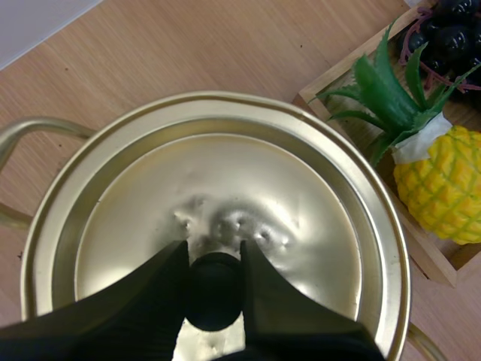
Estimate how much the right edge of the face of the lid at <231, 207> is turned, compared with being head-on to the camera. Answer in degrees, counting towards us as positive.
2
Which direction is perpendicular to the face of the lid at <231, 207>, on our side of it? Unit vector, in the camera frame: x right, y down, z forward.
[0.00, -0.04, -1.00]
